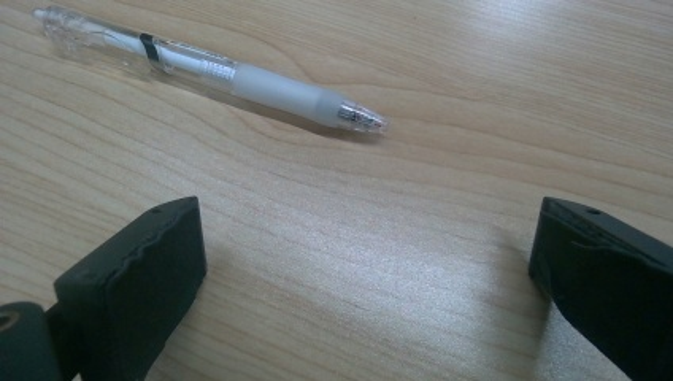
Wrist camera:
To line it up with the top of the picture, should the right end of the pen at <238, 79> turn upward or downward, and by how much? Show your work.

Ends: right <387, 124>; left <33, 17>
Result: turn it up by 17 deg

